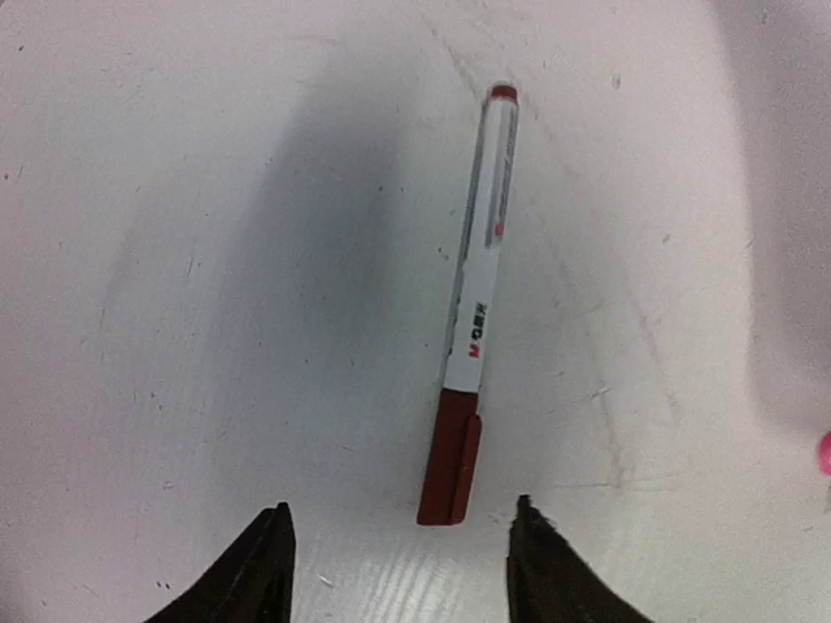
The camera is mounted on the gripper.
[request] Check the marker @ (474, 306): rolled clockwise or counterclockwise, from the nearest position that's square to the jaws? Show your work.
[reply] Ends: upper (499, 84); lower (437, 527)
Axis, lower to upper (right, down, forward): [0.16, -0.98, 0.11]
Fingers: [-0.02, -0.45, 0.90]
Result: Clockwise.
